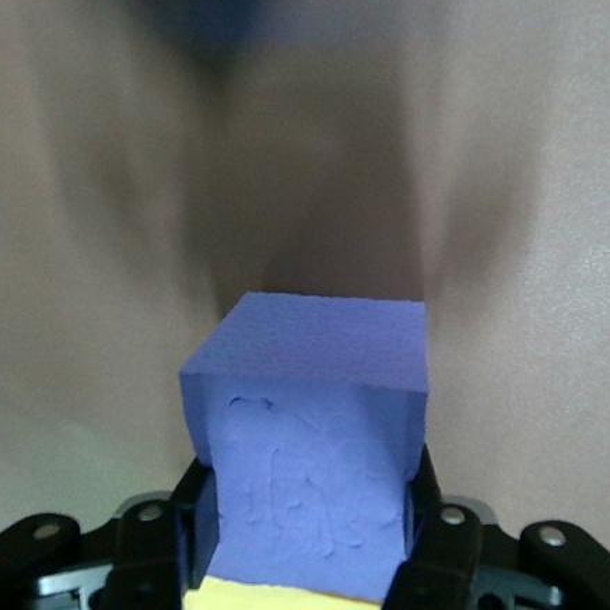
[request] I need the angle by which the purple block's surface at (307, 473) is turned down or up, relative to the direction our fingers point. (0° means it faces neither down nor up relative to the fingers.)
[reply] 11 degrees down
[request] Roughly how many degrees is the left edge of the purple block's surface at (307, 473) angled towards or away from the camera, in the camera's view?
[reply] 13 degrees away
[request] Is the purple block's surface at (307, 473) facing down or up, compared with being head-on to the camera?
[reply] down
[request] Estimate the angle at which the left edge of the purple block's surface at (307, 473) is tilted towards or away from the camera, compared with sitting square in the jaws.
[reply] 6 degrees away
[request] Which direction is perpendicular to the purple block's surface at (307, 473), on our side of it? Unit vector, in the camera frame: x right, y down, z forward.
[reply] x=-0.19, y=0.32, z=-0.93
